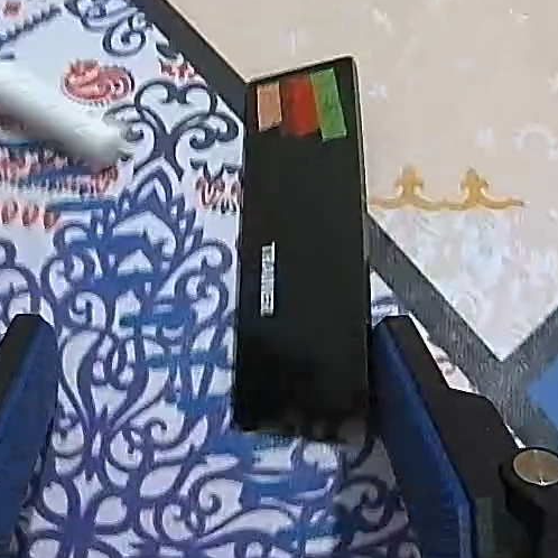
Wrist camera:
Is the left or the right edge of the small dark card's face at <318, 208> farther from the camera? left
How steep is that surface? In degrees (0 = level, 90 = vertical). 11°
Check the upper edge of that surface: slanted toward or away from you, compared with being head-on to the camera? away
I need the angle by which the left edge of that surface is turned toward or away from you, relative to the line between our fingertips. 17° away
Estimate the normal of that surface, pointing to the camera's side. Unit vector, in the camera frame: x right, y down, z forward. (-0.19, -0.37, -0.91)
